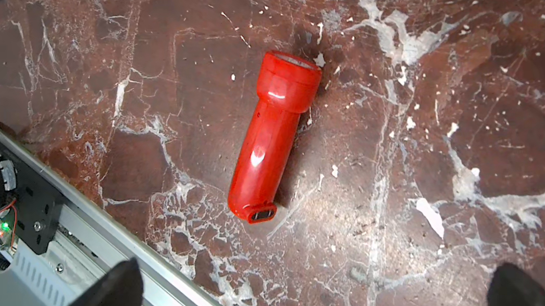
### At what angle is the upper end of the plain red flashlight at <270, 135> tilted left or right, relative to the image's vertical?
17 deg right

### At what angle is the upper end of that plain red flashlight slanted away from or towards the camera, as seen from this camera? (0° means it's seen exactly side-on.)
23 deg towards

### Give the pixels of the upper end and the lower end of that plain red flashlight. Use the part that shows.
<294, 56> and <244, 221>

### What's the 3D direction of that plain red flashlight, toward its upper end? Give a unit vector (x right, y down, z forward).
[0.28, -0.87, -0.41]

